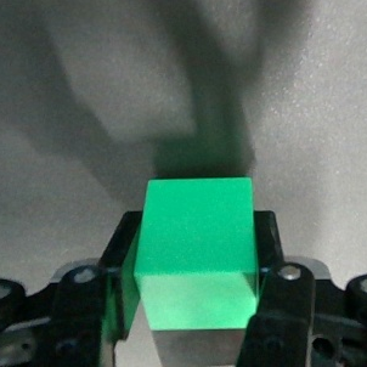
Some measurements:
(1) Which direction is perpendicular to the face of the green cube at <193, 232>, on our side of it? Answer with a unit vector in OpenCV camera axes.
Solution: [-0.06, -0.64, -0.77]
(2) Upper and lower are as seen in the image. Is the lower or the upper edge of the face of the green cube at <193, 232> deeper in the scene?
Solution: upper
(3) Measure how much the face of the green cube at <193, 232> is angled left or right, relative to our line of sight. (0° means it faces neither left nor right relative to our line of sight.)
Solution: 3° left
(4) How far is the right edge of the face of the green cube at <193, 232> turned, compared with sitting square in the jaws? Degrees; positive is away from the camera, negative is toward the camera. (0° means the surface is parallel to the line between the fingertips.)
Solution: 1
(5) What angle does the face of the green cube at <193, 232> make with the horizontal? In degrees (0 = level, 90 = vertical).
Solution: 90°
